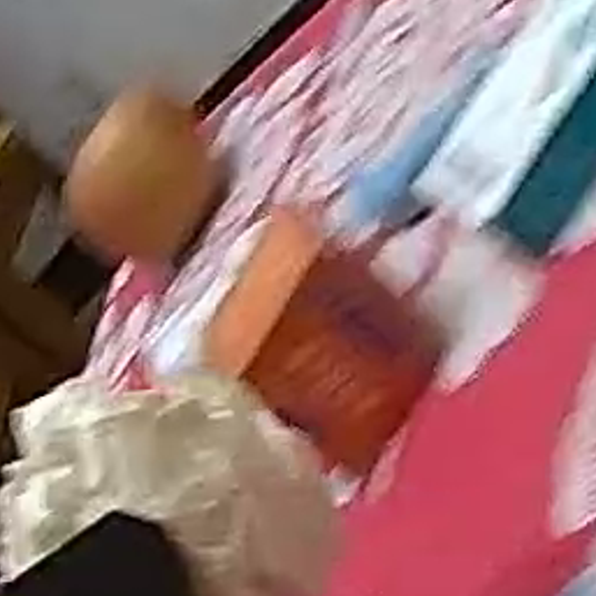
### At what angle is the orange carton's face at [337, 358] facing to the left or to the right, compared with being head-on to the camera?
15° to the right.

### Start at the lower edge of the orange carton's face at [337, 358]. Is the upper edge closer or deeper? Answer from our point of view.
Closer.

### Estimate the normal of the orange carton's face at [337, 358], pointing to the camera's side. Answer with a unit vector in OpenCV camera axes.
(0.22, 0.27, -0.94)

